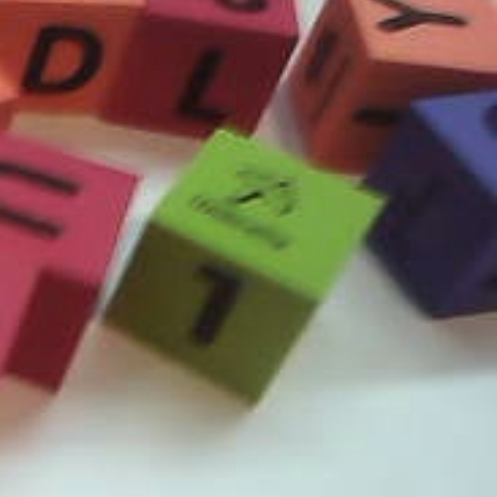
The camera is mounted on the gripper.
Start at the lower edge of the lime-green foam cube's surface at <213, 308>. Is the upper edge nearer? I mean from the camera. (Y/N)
Y
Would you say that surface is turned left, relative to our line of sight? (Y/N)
Y
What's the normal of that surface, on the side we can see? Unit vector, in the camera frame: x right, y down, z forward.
(-0.31, 0.56, -0.77)
